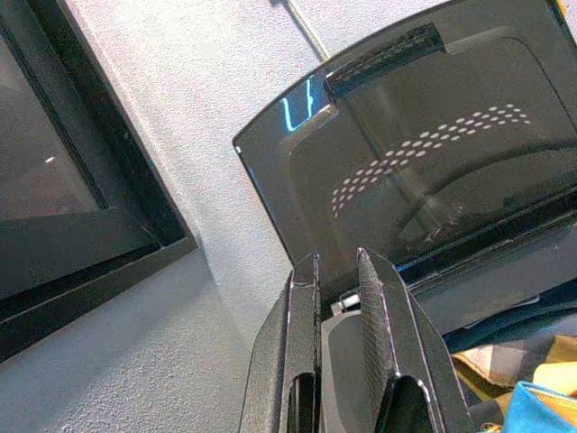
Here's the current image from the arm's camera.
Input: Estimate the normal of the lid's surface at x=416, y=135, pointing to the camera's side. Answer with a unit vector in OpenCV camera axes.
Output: [-0.05, 0.19, -0.98]
